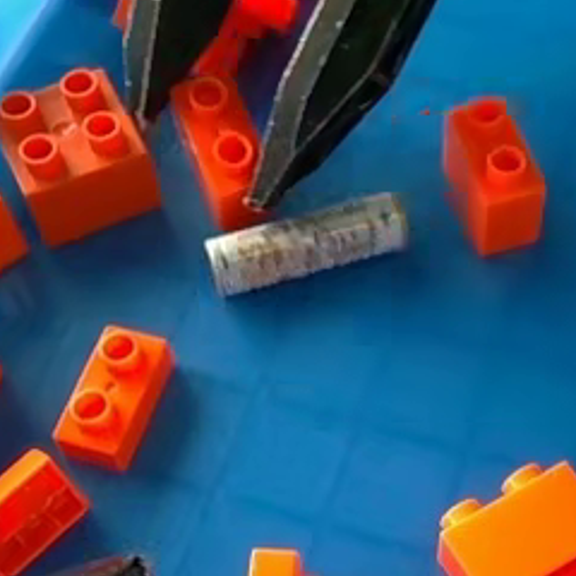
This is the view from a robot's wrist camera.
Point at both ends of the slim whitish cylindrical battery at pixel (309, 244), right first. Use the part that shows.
(406, 217) and (212, 271)

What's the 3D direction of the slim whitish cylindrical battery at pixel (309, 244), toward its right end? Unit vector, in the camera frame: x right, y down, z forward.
x=0.96, y=-0.27, z=0.04

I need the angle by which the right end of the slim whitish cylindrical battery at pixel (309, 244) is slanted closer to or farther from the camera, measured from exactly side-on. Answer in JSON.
{"direction": "farther", "degrees": 4}

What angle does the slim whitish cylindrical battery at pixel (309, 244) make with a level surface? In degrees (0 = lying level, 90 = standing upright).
3 degrees

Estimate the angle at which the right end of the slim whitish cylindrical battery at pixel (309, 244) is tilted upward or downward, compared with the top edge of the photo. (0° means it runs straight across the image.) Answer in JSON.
{"direction": "up", "degrees": 15}

